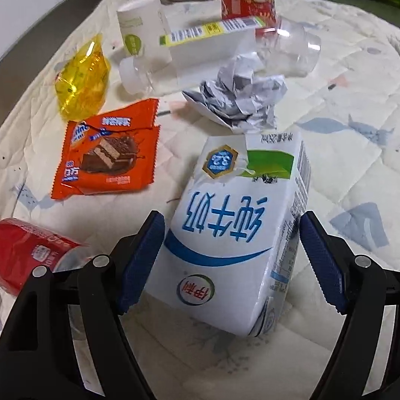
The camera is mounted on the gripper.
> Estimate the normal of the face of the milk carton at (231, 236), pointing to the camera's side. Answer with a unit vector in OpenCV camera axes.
(-0.42, -0.40, -0.82)
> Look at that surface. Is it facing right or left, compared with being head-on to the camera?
Left.
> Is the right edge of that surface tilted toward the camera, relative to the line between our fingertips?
Yes.
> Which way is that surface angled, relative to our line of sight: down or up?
Up.
